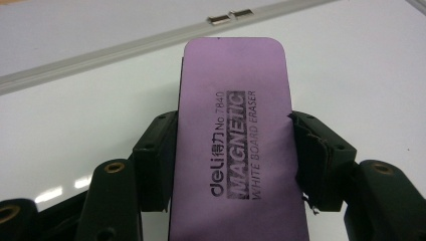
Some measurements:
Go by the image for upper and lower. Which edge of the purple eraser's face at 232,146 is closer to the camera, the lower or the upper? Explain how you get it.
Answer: Normal (right, down, forward): (-0.01, -0.36, -0.93)
Result: the lower edge
